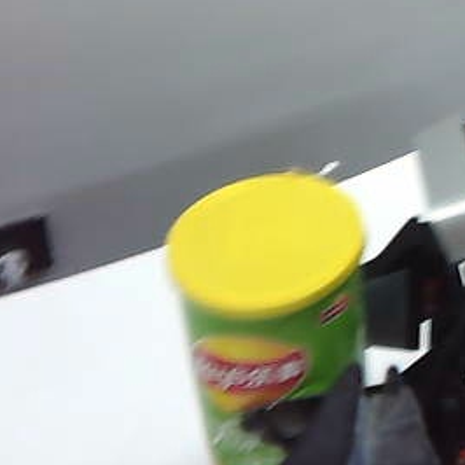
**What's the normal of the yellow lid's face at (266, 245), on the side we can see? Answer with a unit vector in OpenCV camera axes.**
[-0.06, -0.70, -0.71]

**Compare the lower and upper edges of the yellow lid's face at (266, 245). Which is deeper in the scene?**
the upper edge

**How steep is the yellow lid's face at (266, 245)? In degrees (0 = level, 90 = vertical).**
2°

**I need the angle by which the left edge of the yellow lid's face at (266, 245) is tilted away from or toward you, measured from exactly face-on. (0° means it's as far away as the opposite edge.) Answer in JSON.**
{"direction": "away", "degrees": 3}

